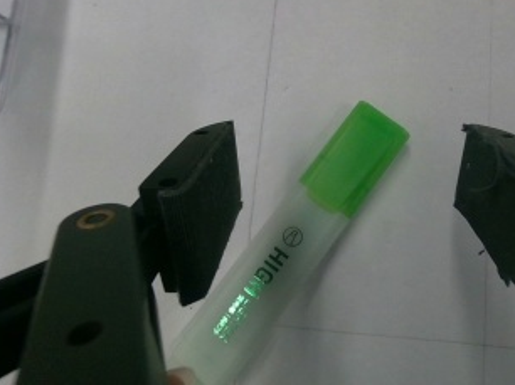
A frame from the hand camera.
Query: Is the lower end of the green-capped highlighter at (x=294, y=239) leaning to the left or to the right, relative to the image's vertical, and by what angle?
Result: left by 37 degrees
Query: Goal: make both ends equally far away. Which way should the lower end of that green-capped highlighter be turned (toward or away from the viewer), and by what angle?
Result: turn it toward the viewer by 6 degrees
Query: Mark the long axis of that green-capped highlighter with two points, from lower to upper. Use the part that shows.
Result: (x=188, y=379) and (x=387, y=117)
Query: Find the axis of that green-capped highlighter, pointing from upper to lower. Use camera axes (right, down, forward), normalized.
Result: x=-0.61, y=0.79, z=0.05
